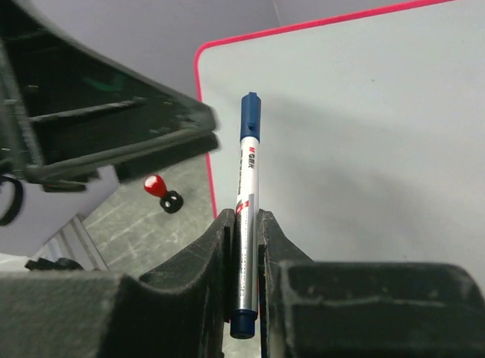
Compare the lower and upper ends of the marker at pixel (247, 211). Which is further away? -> Upper.
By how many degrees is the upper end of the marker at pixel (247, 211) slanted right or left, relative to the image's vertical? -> 1 degree right.
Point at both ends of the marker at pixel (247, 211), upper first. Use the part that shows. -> (250, 92) and (244, 338)
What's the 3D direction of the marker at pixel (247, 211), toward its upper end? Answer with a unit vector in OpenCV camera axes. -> [0.03, -0.72, 0.69]
